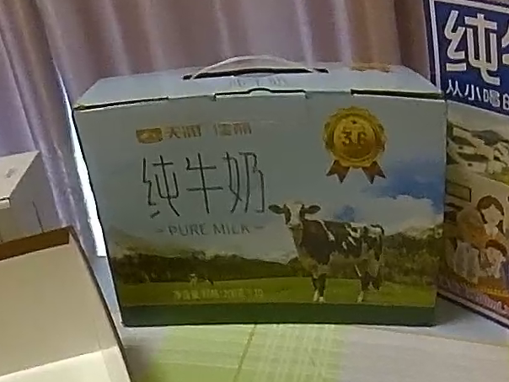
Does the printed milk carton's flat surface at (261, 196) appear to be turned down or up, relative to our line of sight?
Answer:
down
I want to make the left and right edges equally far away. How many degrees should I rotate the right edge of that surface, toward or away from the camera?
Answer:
turn it toward the camera by 2°
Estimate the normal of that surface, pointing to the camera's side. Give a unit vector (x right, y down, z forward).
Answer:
[0.02, 0.37, -0.93]
